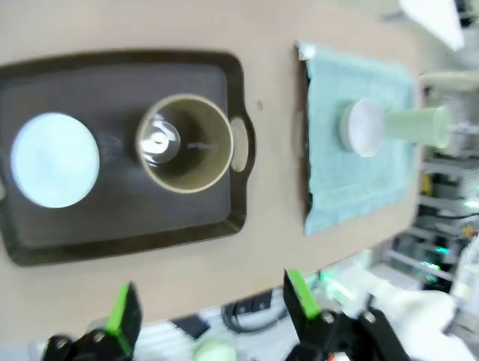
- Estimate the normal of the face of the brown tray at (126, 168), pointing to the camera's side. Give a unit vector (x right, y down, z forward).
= [0.44, 0.16, -0.88]
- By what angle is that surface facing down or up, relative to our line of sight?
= down by 7°
